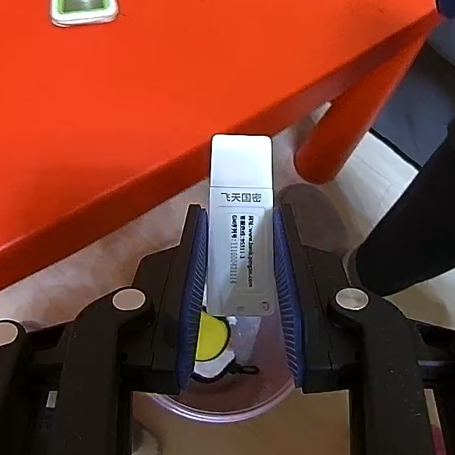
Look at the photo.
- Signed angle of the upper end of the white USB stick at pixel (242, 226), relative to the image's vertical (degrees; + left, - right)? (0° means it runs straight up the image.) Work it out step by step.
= Ends: upper (245, 135); lower (239, 317)
Result: -2
